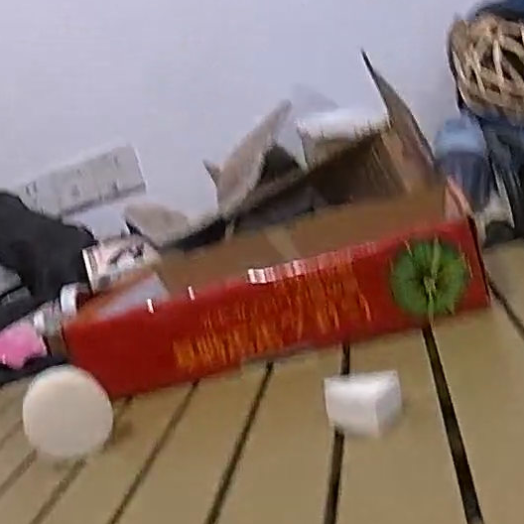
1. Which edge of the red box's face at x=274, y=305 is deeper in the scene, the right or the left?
the left edge
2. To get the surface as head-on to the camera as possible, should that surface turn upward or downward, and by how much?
turn it upward by 18°
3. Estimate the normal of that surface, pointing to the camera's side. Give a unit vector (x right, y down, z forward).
[-0.18, 0.24, -0.95]
